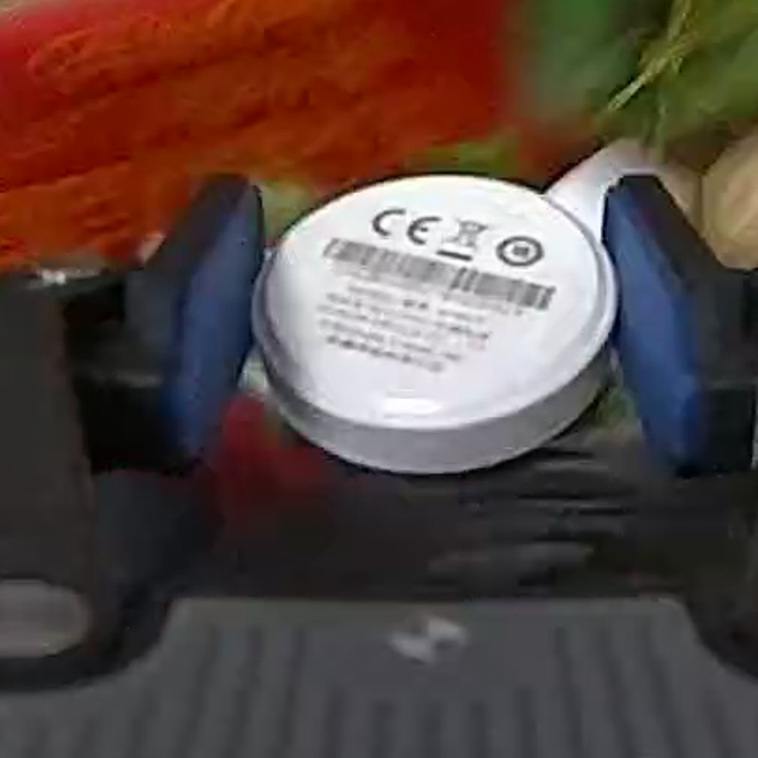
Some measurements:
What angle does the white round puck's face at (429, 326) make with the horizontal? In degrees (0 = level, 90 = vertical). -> 17°
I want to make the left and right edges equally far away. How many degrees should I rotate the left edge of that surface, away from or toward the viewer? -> turn it toward the viewer by 7°
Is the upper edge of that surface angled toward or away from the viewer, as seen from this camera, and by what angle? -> away from the viewer by 35°
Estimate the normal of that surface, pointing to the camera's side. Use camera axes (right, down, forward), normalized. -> [-0.13, -0.53, -0.84]
